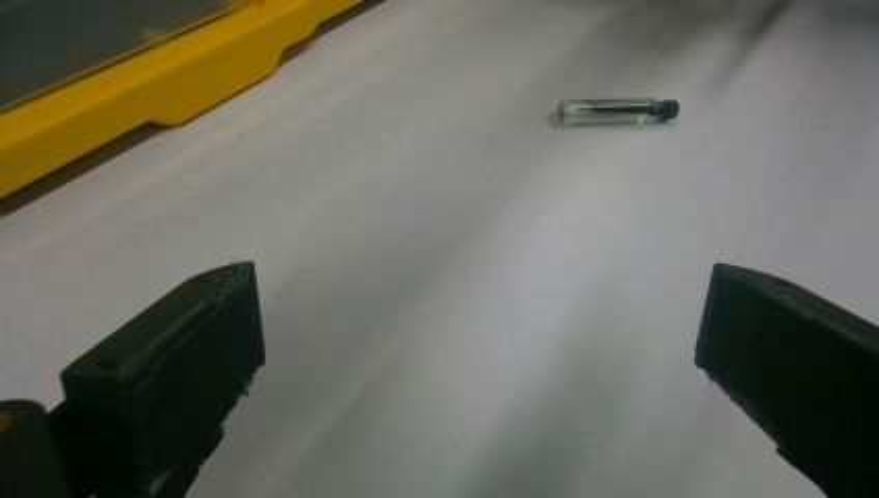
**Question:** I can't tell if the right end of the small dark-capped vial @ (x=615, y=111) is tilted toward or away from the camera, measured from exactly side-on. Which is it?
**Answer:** away

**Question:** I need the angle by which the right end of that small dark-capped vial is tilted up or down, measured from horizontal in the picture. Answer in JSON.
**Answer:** {"direction": "up", "degrees": 1}

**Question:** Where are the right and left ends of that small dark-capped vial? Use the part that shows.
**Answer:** (x=678, y=110) and (x=556, y=112)

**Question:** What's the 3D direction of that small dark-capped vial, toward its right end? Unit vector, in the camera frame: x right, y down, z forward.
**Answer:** x=1.00, y=-0.05, z=0.08

